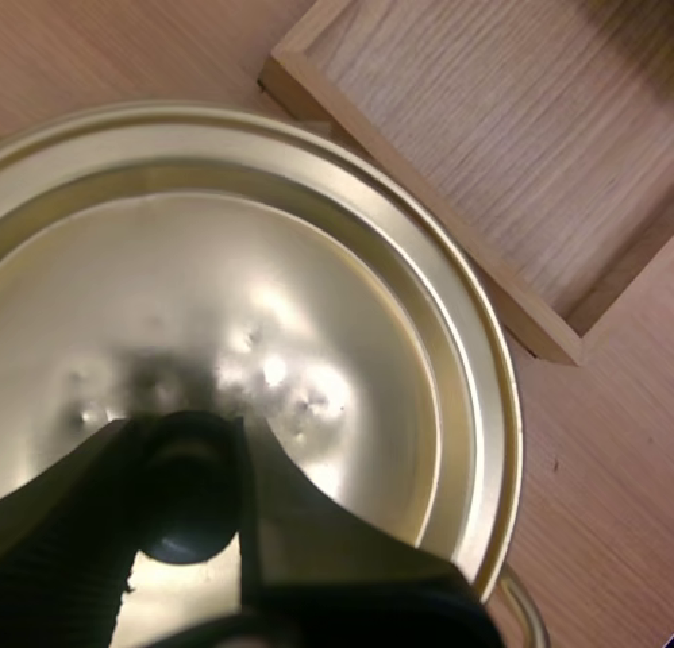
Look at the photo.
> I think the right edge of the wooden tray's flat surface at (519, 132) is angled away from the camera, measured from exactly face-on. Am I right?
Yes
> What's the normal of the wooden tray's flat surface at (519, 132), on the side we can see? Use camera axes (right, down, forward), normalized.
[0.30, 0.09, -0.95]
